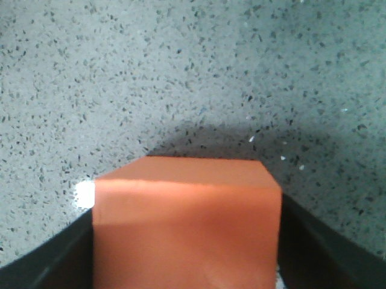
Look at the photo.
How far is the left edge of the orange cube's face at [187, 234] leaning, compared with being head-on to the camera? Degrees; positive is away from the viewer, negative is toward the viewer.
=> 6
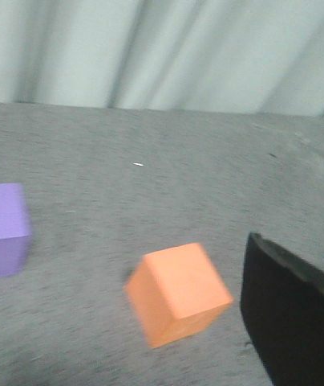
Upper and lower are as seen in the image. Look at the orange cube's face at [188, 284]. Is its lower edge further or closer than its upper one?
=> closer
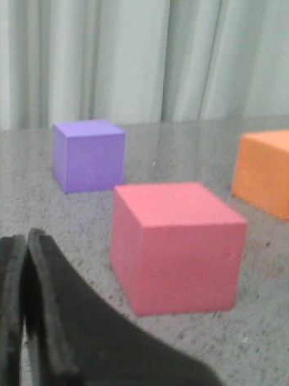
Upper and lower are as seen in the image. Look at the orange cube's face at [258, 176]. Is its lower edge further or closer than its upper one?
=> further
